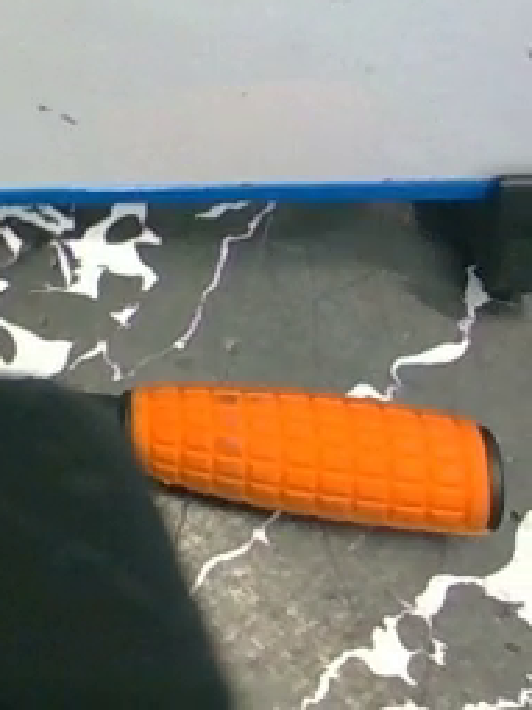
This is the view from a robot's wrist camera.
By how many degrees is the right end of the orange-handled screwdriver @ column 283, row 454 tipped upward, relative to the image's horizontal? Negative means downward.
-8
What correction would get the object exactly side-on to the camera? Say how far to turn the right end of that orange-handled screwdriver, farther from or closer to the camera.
Turn it 5° closer to the camera.
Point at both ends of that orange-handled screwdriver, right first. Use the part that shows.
column 504, row 486 and column 101, row 428
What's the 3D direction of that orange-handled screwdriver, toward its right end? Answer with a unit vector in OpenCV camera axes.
(1.00, 0.05, 0.08)
